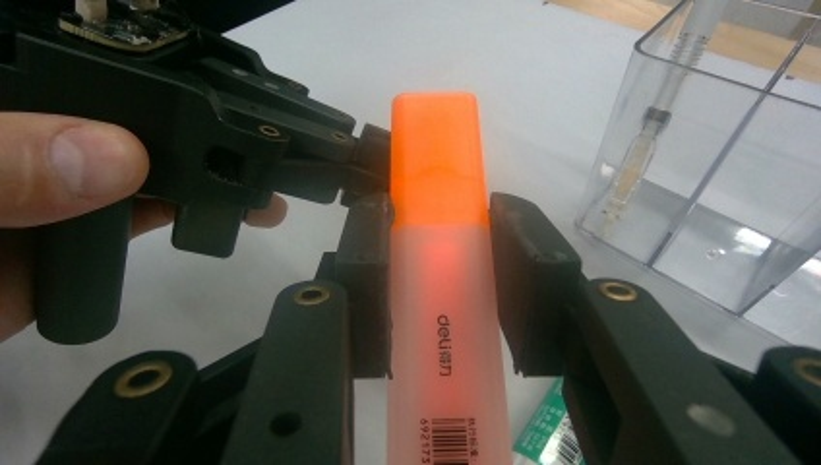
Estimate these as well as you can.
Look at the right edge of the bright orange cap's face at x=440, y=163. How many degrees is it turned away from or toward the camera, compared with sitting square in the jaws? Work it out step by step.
Normal (right, down, forward): x=0.00, y=-0.35, z=-0.94
Line between the fingertips: x=1.00, y=0.01, z=0.01
Result: 1 deg toward
